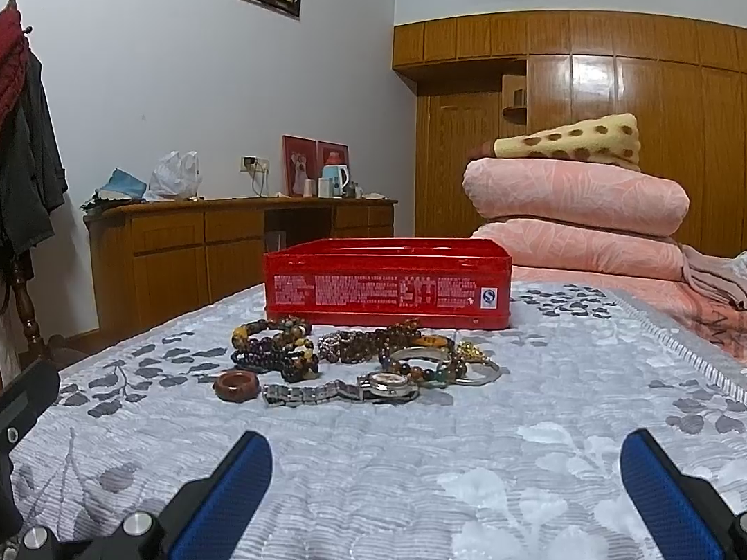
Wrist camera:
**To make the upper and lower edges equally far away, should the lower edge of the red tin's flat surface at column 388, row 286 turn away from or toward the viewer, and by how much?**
turn it 10° toward the viewer

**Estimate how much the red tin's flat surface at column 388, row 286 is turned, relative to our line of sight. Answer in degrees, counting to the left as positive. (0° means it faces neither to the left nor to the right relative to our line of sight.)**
8

